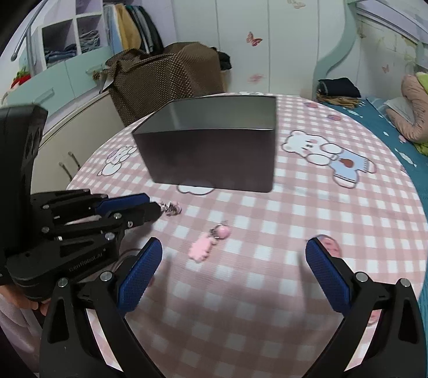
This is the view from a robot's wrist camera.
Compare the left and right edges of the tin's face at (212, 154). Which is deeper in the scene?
The left edge.
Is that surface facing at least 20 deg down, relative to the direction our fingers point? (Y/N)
Y
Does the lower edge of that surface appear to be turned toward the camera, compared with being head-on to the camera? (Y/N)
N
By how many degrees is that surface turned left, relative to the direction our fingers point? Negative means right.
14
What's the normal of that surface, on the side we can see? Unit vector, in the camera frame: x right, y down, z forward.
(-0.27, 0.71, -0.65)
